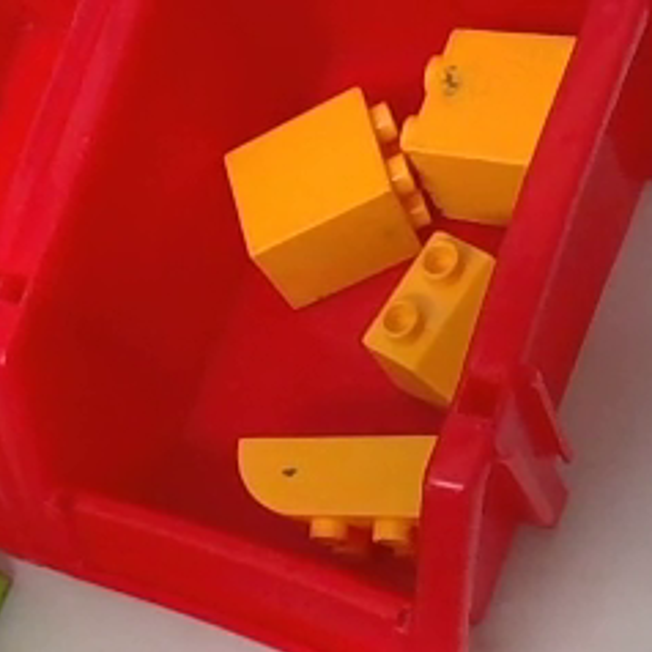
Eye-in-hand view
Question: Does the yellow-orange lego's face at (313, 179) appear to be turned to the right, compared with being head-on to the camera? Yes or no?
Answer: No

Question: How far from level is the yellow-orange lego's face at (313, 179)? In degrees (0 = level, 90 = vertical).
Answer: 2 degrees

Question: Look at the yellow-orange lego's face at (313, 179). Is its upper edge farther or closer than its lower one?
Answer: Farther

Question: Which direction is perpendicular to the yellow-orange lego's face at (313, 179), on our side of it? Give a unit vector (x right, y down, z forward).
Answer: (-0.34, -0.40, -0.85)

